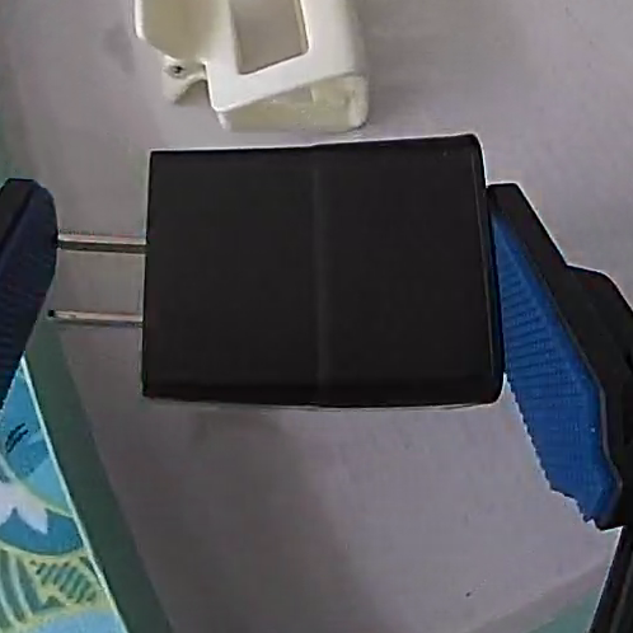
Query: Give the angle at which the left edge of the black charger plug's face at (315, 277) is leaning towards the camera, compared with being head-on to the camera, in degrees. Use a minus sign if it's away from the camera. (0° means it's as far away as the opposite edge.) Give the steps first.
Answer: Normal (right, down, forward): (0.07, -0.13, -0.99)
Result: 4
